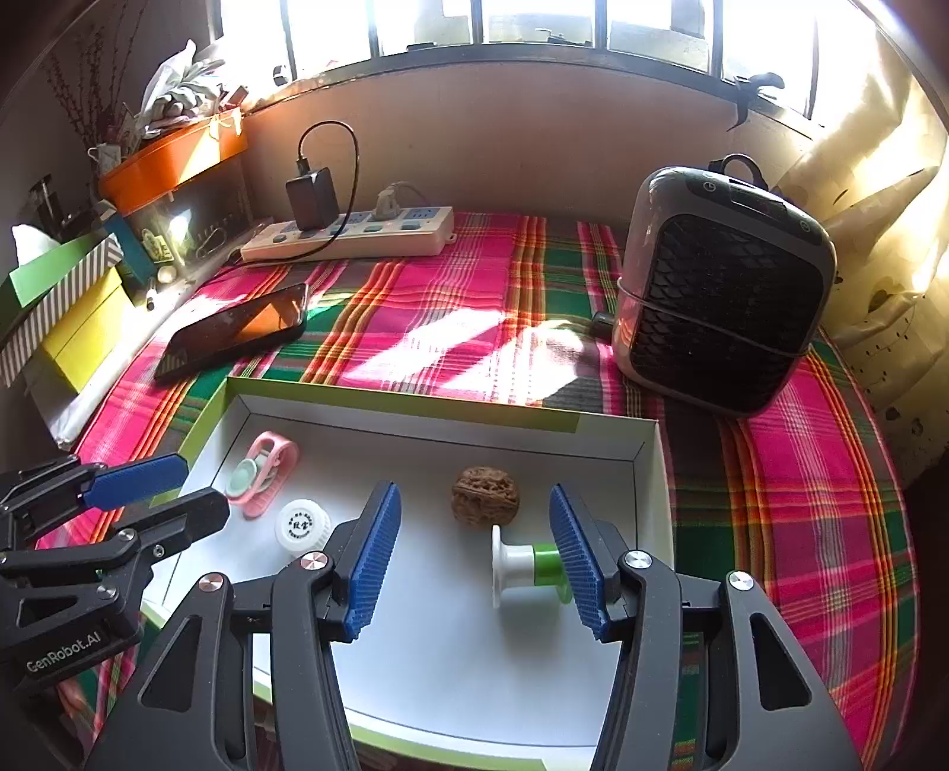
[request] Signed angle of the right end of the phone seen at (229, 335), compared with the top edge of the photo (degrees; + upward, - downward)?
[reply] 23
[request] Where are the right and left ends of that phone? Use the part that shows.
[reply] (313, 303) and (149, 373)
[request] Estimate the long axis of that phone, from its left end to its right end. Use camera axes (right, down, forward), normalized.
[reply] [0.93, -0.30, 0.21]
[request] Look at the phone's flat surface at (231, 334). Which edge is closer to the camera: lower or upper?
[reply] the lower edge
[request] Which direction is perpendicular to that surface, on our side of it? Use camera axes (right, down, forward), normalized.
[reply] [-0.05, -0.67, -0.74]
